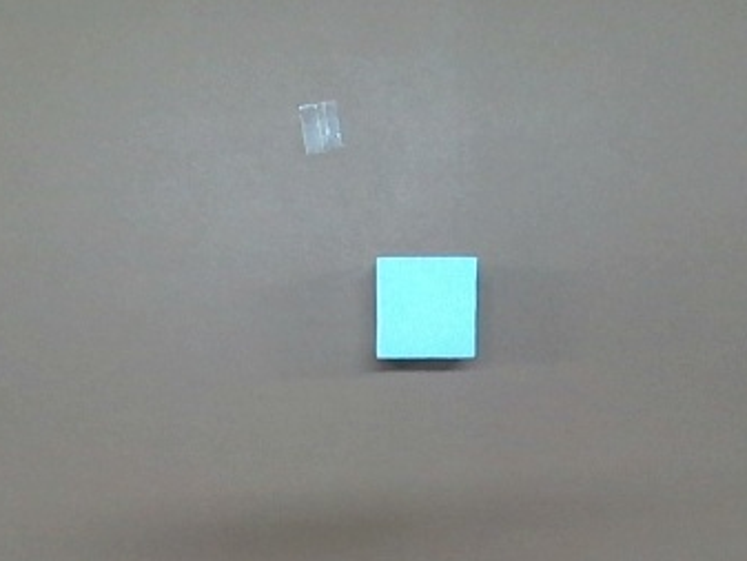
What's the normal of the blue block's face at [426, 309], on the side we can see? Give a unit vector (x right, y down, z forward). (0.02, 0.01, -1.00)
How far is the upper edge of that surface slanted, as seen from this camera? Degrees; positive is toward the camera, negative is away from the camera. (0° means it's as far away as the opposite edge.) 3
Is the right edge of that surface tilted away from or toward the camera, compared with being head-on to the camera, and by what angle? Away from the camera by 4°.
